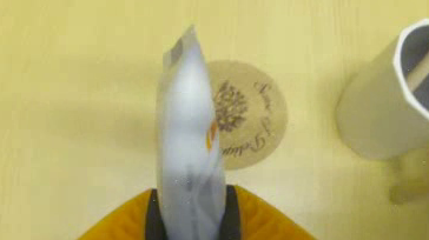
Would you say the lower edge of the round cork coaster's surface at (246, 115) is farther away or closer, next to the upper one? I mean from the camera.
Closer
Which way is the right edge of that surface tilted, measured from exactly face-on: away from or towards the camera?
Away
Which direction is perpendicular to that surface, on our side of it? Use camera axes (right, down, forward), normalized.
x=0.09, y=-0.24, z=-0.97
